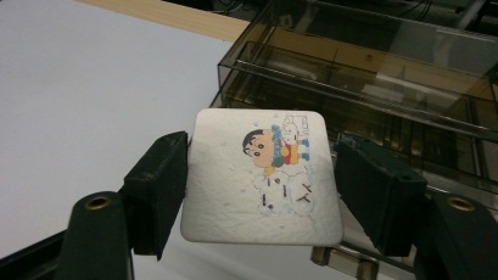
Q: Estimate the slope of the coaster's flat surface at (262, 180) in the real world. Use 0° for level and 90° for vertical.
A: 12 degrees
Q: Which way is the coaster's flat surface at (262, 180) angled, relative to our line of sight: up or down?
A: up
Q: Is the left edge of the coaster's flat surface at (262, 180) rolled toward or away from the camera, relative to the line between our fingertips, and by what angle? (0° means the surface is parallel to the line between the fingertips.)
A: 0 degrees
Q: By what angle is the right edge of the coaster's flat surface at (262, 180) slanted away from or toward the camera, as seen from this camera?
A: away from the camera by 5 degrees
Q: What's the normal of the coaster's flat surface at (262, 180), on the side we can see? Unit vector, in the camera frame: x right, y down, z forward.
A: x=0.03, y=-0.41, z=-0.91
